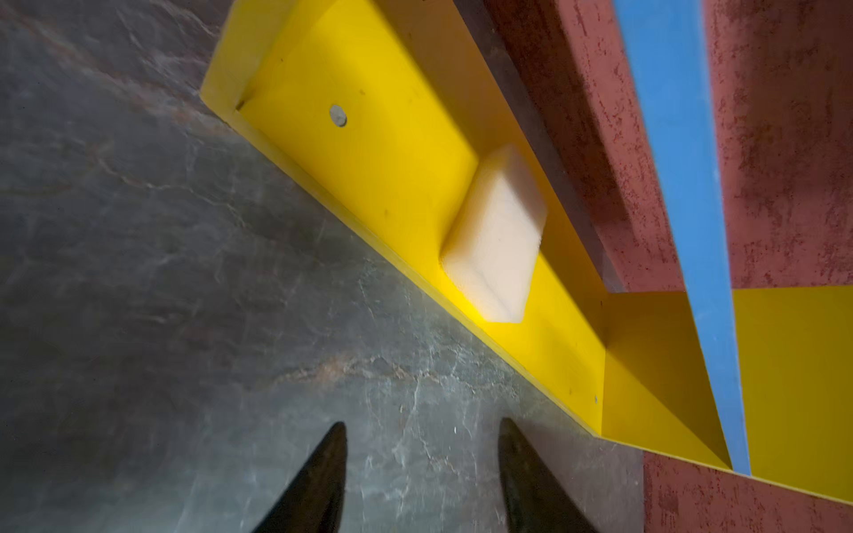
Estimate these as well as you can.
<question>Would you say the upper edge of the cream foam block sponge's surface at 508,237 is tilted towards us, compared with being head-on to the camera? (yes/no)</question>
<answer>no</answer>
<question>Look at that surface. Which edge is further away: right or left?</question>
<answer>right</answer>
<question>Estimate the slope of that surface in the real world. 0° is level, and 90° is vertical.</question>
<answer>6°</answer>
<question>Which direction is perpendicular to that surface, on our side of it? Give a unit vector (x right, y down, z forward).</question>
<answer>[0.64, -0.13, -0.75]</answer>
